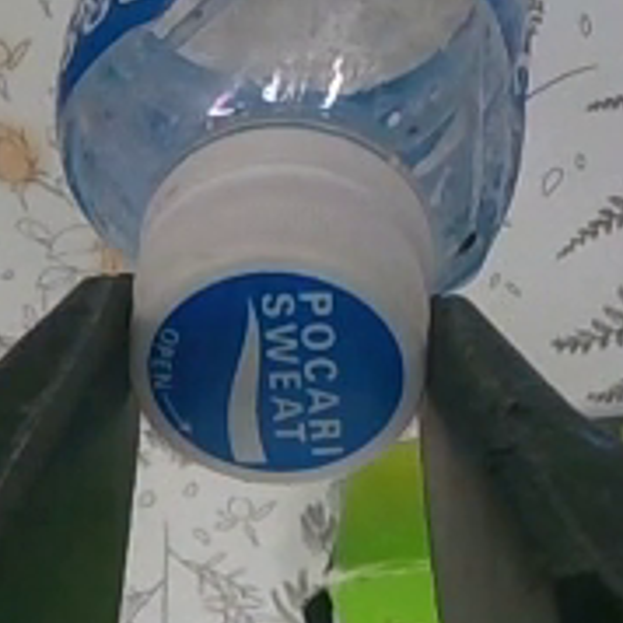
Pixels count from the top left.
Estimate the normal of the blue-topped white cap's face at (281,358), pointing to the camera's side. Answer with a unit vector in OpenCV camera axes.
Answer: (-0.04, 0.59, -0.81)
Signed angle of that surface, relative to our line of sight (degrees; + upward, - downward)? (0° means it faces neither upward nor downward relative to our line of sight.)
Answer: -38
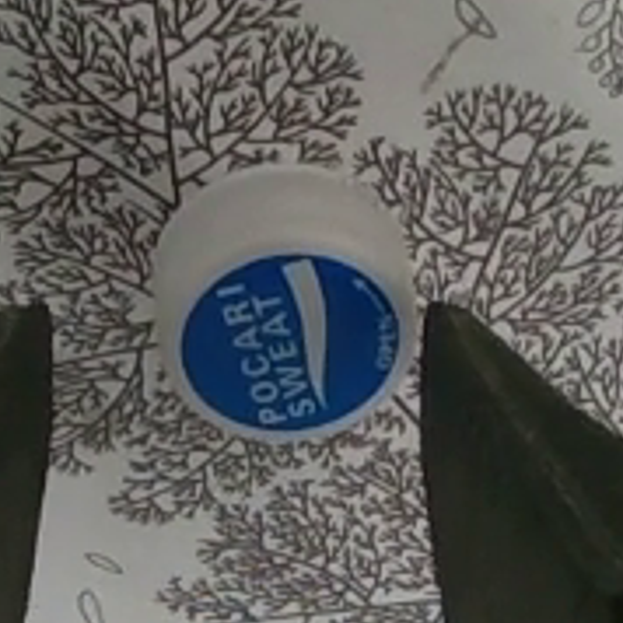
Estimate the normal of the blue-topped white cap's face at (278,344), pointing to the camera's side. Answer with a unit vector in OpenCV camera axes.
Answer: (0.09, 0.55, -0.83)
